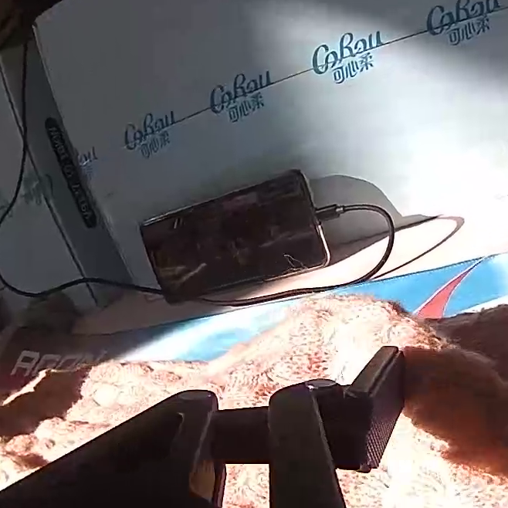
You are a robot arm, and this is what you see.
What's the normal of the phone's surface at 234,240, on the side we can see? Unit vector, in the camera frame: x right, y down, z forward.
[-0.44, 0.25, -0.86]
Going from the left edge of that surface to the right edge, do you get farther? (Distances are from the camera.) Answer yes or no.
No
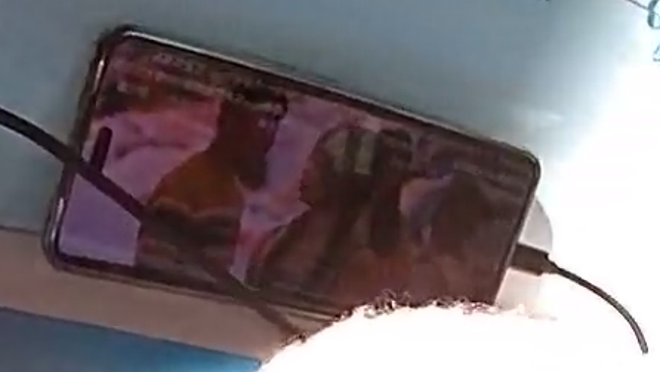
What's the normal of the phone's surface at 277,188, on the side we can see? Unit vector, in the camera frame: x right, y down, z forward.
[0.41, 0.22, -0.88]
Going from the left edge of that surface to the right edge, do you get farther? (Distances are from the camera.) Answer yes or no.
Yes
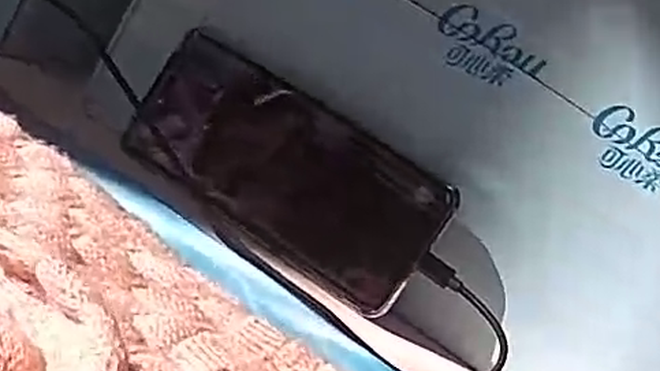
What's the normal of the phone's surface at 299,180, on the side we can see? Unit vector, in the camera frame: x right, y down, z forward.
[-0.22, -0.13, -0.97]
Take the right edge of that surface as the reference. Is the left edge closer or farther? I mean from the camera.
Farther
